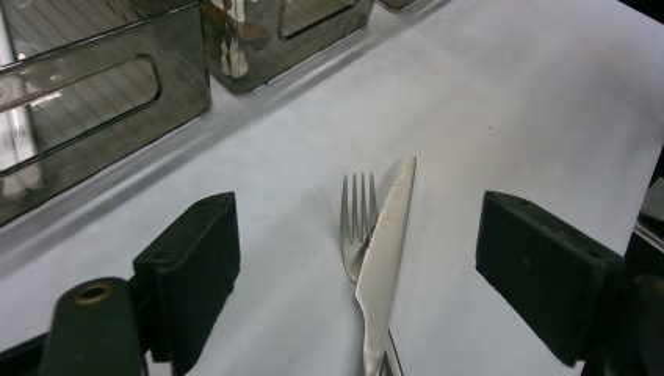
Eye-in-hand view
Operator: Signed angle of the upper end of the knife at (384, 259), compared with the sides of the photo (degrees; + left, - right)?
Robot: -12
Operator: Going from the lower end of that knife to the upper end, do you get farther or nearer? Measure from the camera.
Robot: Farther
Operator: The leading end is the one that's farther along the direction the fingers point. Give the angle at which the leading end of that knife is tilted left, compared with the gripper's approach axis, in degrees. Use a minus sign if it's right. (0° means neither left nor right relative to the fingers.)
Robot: -19
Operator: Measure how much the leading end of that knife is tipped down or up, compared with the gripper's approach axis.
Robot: 38° up
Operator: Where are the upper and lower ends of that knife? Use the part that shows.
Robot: (406, 156) and (360, 373)
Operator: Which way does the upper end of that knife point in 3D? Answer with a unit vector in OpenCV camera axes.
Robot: x=0.27, y=-0.80, z=0.54
